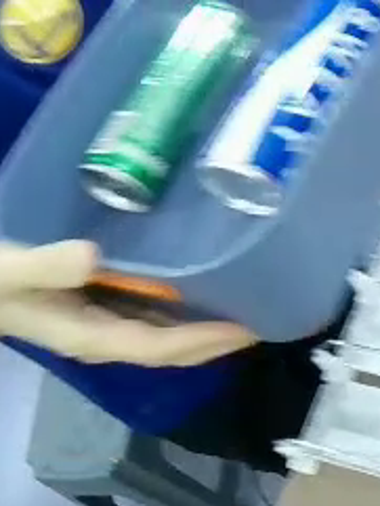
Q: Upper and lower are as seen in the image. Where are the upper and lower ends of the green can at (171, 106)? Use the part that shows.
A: (239, 10) and (109, 207)
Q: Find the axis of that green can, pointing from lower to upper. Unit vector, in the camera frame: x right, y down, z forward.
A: [0.45, -0.86, 0.25]
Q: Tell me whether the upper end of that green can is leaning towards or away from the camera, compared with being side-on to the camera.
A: Away
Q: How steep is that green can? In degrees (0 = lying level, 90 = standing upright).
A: 1°
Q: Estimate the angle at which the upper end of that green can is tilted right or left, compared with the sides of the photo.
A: Right by 34°
